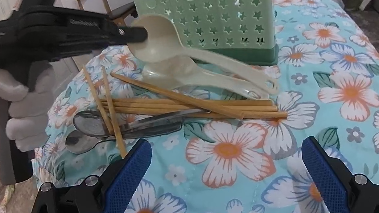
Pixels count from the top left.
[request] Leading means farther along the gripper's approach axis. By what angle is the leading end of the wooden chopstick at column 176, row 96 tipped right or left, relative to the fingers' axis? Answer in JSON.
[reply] {"direction": "left", "degrees": 61}
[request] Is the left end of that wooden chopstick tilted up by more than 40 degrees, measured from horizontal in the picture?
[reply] No
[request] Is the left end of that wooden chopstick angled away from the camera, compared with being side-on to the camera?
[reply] Yes
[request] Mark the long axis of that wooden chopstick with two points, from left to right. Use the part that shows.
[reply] column 110, row 73 and column 243, row 116
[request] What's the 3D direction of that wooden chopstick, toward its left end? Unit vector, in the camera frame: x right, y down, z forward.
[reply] x=-0.77, y=-0.25, z=0.59
